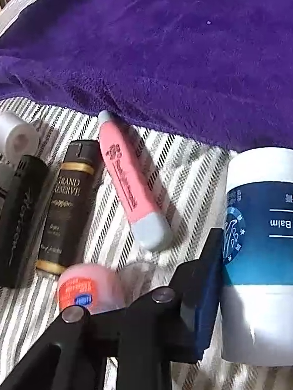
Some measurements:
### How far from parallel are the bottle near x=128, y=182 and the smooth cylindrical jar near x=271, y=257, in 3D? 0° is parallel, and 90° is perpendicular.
35 degrees

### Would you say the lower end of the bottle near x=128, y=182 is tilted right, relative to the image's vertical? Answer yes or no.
yes

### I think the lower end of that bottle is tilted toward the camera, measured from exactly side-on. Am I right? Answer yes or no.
yes

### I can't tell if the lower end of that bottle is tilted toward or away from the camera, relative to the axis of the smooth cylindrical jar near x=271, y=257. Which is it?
toward the camera

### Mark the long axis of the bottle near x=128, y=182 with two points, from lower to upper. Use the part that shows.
x=160, y=250 and x=101, y=112

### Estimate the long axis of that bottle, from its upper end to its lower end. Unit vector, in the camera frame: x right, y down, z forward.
[0.38, 0.77, -0.51]

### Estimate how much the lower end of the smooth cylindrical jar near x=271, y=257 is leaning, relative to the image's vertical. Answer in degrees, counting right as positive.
0

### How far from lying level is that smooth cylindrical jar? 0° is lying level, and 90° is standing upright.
1 degree

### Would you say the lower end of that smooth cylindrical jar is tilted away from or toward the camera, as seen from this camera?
toward the camera

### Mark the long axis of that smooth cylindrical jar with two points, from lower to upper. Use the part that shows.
x=270, y=366 and x=272, y=147

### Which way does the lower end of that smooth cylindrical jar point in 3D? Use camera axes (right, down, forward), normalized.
[-0.18, 0.92, -0.35]

